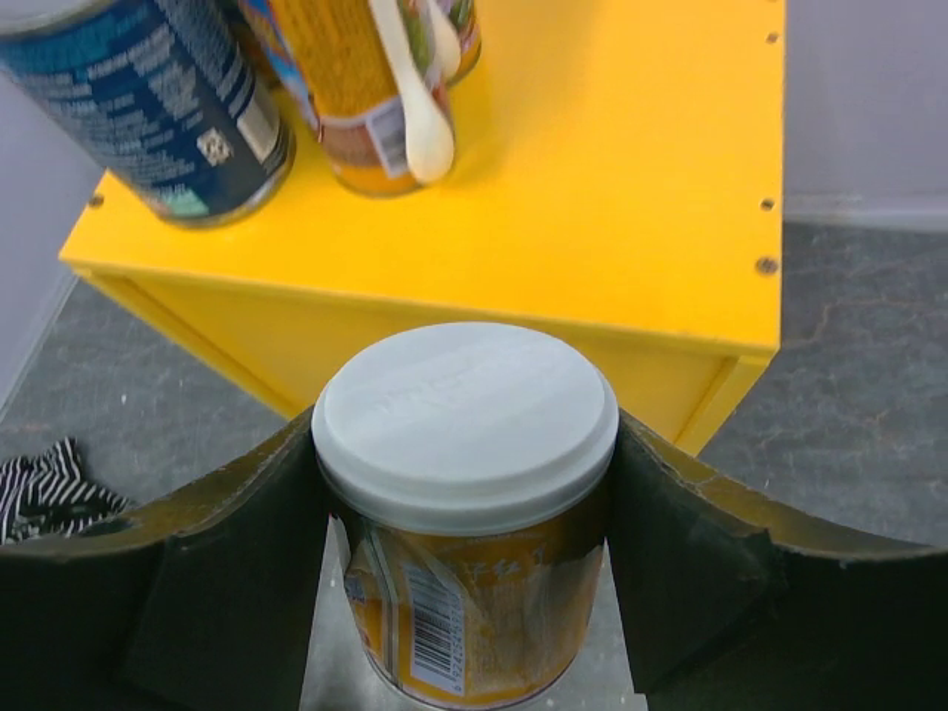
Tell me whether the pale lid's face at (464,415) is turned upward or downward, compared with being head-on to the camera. up
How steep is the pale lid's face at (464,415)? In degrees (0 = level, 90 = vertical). 32 deg
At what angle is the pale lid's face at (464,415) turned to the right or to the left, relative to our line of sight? 2 deg left
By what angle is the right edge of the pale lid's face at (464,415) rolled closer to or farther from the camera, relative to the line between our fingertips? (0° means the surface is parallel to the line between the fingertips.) 1 deg closer
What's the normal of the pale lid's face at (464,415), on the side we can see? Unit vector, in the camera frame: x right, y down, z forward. x=-0.02, y=-0.82, z=-0.57
